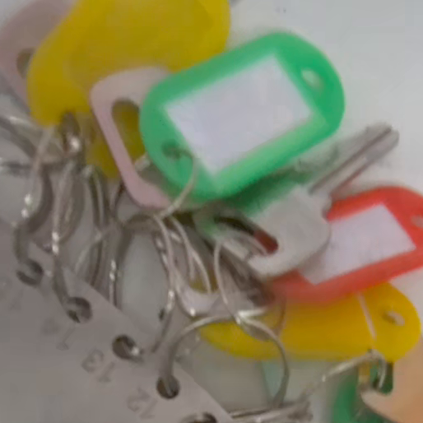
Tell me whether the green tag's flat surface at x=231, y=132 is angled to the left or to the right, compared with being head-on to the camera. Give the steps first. Normal (right, down, forward): x=0.26, y=-0.54, z=-0.80
Result: Right
